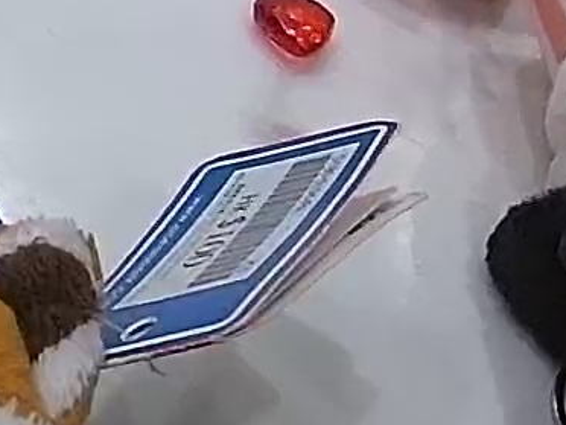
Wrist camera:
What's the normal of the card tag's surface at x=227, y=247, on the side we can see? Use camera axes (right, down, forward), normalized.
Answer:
x=-0.22, y=-0.75, z=-0.62
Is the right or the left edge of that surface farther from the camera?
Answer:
left
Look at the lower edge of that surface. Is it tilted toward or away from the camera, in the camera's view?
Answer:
toward
